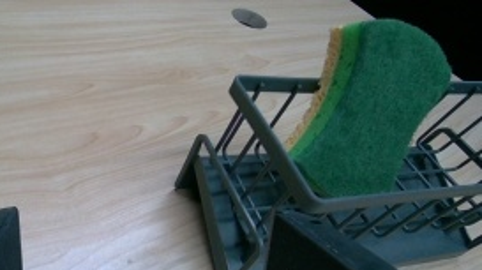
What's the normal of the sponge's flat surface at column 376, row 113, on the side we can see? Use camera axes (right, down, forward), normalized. (0.54, 0.11, -0.83)
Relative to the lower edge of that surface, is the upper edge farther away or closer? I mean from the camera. closer
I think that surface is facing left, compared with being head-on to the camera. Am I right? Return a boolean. false
